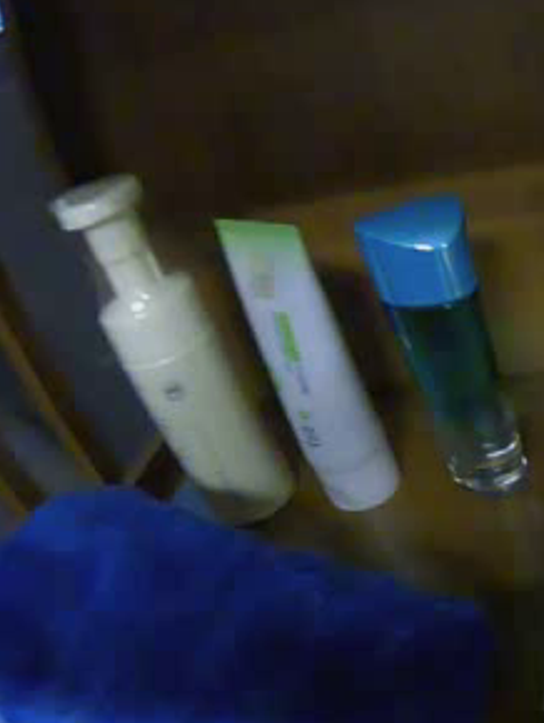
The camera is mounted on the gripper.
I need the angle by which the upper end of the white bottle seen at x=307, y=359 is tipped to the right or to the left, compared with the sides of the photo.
to the left by 22 degrees
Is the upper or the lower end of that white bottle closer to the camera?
the upper end
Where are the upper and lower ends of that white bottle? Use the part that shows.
x=252, y=209 and x=371, y=507
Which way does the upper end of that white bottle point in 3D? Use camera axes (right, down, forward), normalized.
(-0.34, -0.88, -0.32)
